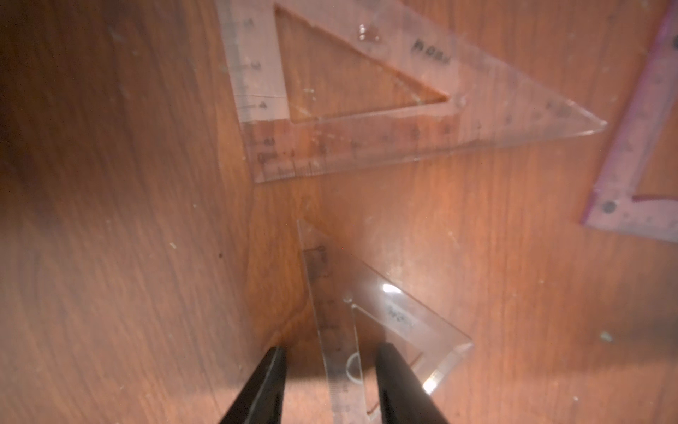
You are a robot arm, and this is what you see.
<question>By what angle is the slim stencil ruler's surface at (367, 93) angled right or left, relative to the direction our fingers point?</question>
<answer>right by 2 deg</answer>
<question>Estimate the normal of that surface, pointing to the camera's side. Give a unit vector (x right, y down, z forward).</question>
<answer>x=0.05, y=0.24, z=-0.97</answer>
